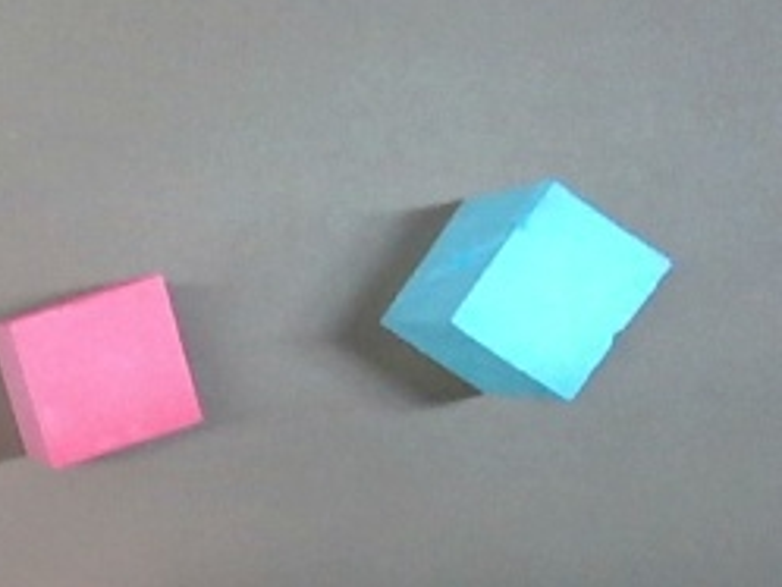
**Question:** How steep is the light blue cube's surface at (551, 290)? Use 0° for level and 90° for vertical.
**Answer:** 1 degree.

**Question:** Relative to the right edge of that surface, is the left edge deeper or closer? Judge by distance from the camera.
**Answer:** Closer.

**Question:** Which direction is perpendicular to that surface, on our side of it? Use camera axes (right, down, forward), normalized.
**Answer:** [0.43, -0.01, -0.90]

